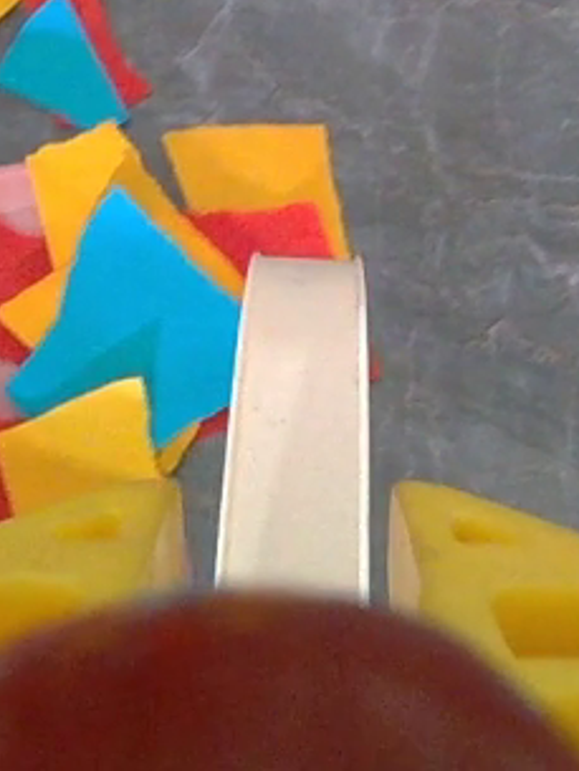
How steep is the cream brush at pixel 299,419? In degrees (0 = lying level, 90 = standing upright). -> 12 degrees
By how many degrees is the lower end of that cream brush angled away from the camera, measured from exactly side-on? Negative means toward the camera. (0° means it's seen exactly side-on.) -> -22
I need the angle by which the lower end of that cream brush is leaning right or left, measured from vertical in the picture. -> left by 2 degrees
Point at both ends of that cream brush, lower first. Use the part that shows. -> 293,595 and 304,257
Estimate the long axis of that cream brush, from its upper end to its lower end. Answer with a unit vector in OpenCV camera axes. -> [-0.04, 0.91, -0.40]
